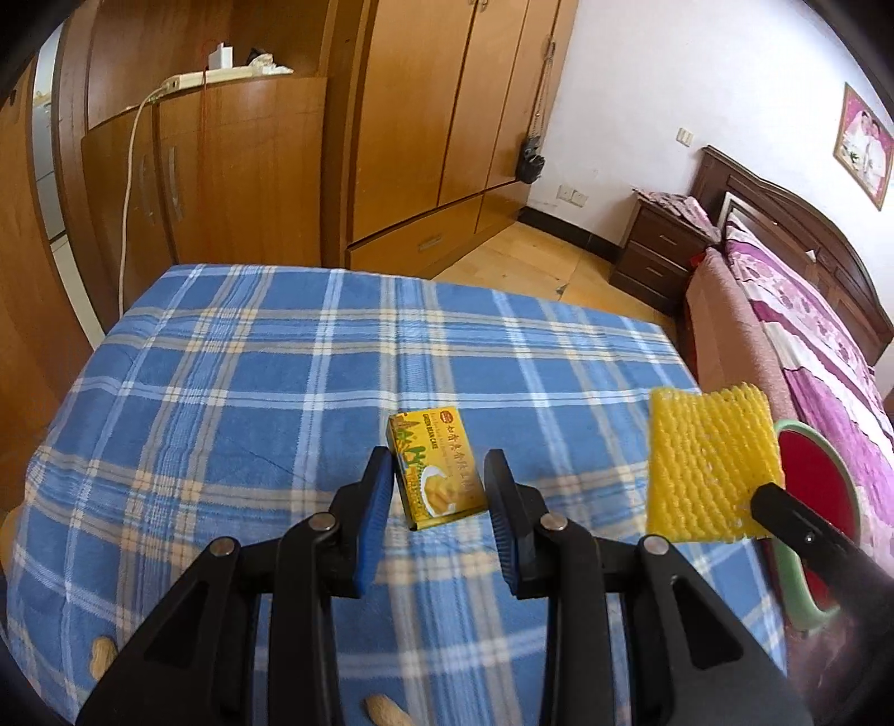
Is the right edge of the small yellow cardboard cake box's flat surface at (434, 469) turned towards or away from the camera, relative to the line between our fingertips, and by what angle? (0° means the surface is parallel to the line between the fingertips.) 10° away
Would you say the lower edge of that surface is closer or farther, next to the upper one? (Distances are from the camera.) Closer
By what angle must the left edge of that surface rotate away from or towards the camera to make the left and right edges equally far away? Turn it 10° away from the camera
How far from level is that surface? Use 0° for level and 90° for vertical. 10°
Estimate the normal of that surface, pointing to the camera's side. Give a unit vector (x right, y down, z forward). x=0.19, y=-0.56, z=-0.81
